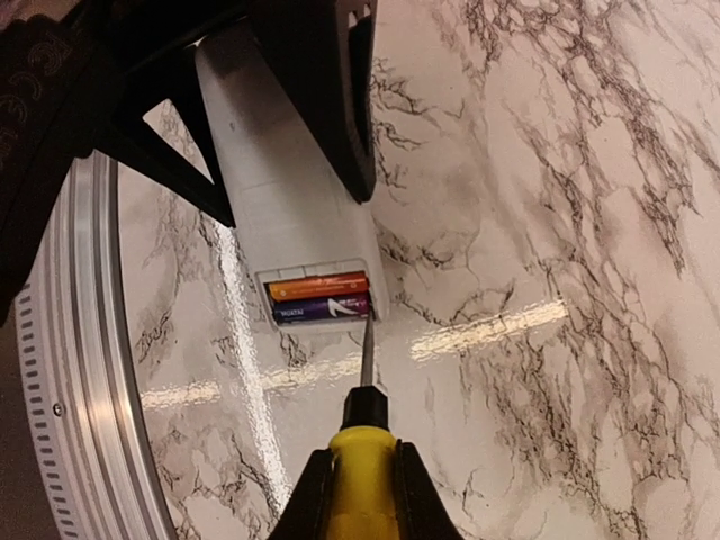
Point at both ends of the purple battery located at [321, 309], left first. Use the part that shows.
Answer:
[273, 314] and [369, 304]
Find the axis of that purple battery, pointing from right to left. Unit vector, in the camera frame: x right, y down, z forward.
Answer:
x=-0.96, y=0.13, z=0.23
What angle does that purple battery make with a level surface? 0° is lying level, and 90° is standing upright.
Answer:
10 degrees
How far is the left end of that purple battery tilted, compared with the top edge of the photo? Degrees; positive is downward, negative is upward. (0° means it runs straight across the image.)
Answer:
6
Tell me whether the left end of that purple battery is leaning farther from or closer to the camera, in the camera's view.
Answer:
Farther
